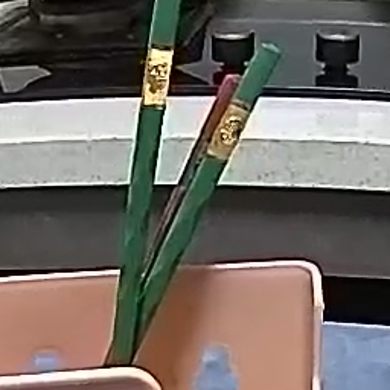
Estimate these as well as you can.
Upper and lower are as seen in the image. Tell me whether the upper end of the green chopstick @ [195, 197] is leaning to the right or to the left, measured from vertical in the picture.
Right.

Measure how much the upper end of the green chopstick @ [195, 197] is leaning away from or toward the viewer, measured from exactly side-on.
Toward by 5°.

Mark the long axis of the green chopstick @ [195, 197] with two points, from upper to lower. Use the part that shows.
[270, 42] and [125, 355]

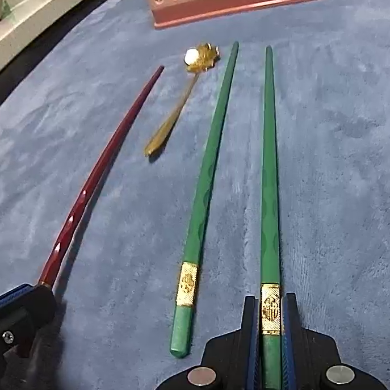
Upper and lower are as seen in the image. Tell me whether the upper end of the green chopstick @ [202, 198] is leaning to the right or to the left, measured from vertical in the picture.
Right.

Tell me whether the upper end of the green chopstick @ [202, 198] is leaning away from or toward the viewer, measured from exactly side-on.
Away.

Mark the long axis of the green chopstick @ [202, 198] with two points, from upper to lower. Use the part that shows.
[237, 42] and [177, 357]

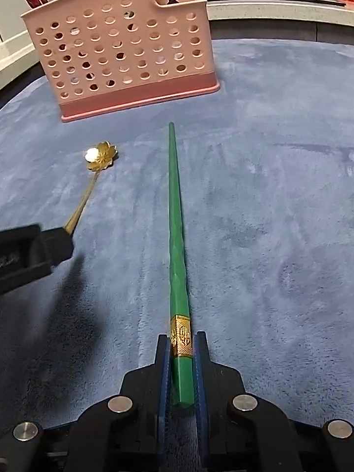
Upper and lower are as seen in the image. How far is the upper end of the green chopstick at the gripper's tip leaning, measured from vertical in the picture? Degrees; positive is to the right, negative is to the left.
-3

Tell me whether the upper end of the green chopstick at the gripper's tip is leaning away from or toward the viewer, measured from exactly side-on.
Away.

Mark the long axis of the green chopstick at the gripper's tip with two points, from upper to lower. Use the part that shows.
[171, 122] and [184, 407]

